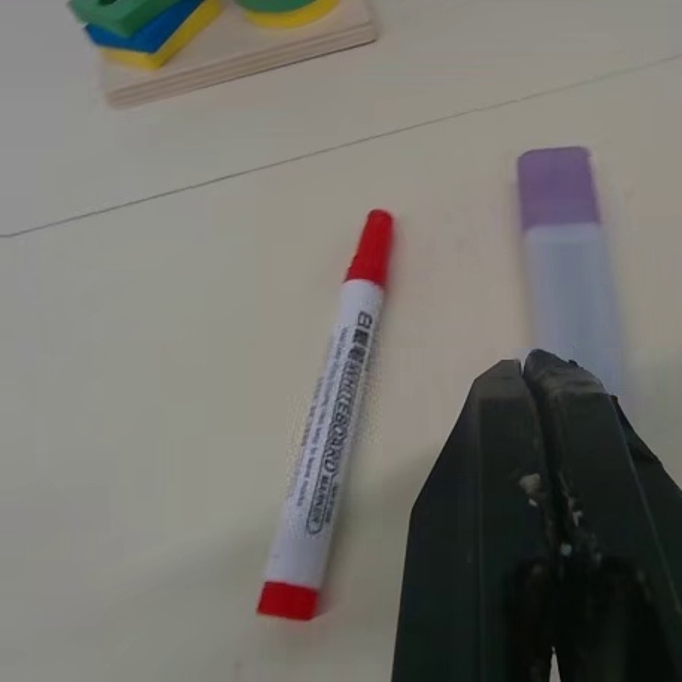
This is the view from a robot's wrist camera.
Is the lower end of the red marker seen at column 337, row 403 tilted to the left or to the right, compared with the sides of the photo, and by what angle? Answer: 14° left
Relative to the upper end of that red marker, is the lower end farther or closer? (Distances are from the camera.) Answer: closer
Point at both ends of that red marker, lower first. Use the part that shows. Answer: column 284, row 619 and column 385, row 211
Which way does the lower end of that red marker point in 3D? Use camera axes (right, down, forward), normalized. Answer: x=-0.22, y=0.88, z=-0.41
